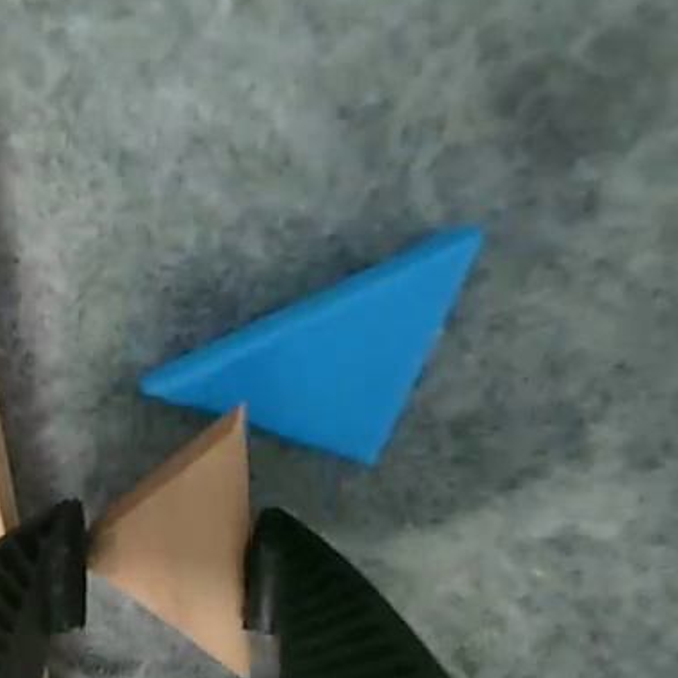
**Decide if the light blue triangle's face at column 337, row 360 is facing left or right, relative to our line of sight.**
Right.

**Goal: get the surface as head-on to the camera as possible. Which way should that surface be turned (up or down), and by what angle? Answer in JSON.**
{"turn": "up", "degrees": 19}

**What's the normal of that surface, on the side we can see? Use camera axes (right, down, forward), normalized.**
[0.17, 0.29, -0.94]

